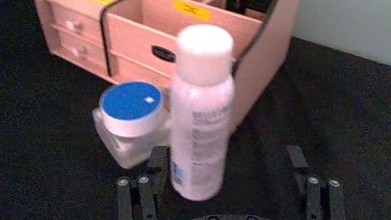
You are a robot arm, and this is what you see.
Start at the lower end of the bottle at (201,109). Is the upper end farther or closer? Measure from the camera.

Closer.

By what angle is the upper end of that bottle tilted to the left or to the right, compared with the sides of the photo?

2 degrees right.

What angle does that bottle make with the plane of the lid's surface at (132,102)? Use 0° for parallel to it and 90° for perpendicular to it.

86 degrees.

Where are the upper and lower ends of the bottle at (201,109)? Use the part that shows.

(205,24) and (197,200)

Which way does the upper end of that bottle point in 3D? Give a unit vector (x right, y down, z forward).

x=0.02, y=-0.78, z=-0.62

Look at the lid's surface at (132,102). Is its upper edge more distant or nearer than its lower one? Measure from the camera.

More distant.

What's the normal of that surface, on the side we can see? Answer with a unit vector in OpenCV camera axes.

x=0.02, y=-0.74, z=-0.67

